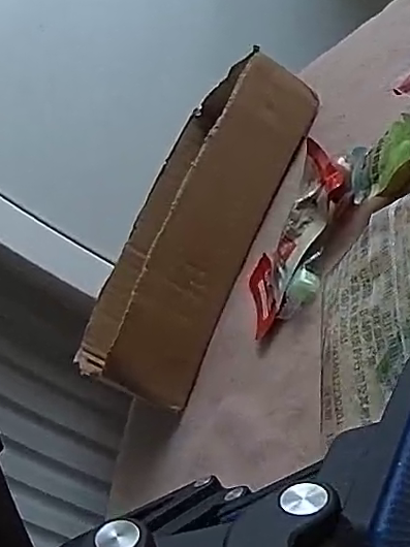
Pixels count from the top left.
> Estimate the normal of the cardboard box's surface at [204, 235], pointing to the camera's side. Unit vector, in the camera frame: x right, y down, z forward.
[0.40, 0.01, -0.92]
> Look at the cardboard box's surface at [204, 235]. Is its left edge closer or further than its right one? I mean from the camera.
Closer
